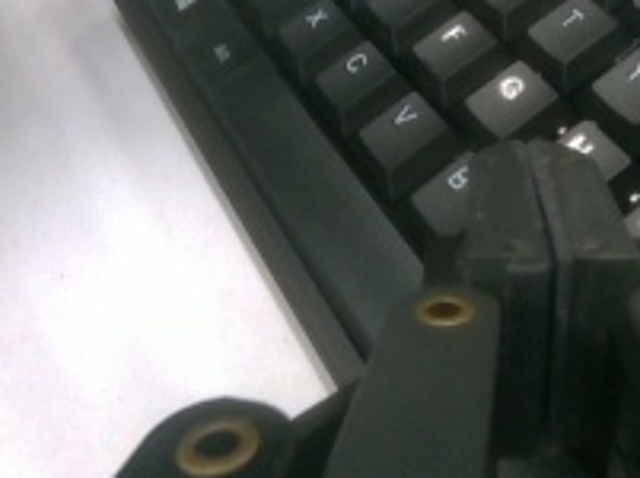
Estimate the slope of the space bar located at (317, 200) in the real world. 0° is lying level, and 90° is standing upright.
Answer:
0°
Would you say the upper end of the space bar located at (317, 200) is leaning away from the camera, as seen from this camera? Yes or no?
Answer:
Yes
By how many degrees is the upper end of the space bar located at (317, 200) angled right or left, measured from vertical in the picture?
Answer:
34° left
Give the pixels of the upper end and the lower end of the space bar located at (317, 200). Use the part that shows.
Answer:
(232, 72) and (401, 326)
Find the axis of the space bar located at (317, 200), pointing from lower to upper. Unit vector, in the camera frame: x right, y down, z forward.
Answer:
(-0.45, -0.71, 0.55)
